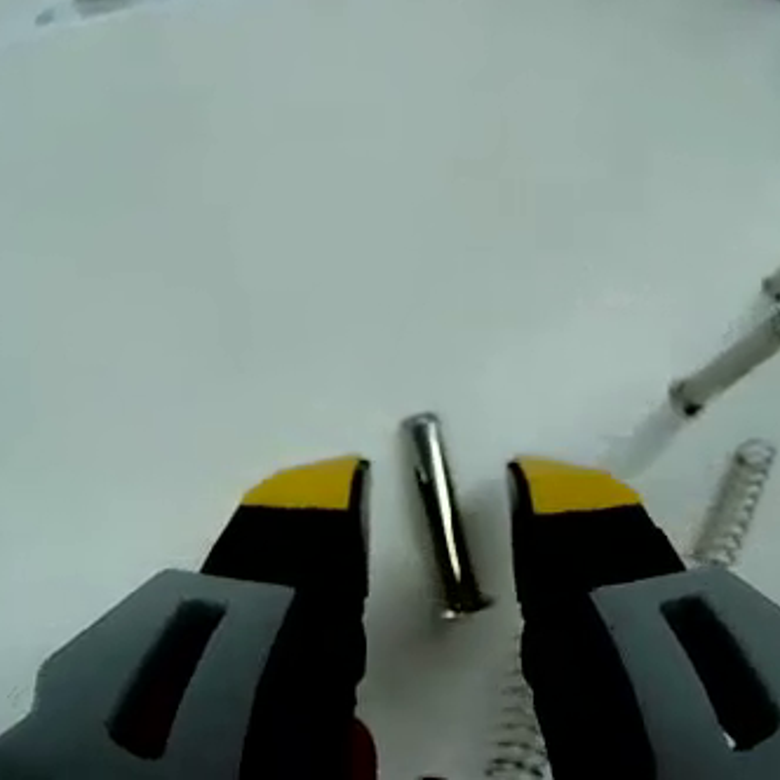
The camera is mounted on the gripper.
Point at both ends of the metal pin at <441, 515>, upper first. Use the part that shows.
<417, 414> and <467, 614>
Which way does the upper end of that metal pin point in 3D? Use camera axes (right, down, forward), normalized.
(-0.17, -0.88, 0.44)
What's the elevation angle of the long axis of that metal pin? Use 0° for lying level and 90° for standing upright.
6°.
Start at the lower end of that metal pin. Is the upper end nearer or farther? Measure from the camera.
Farther.
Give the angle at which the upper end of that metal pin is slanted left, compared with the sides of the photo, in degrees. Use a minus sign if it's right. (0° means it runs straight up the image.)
14
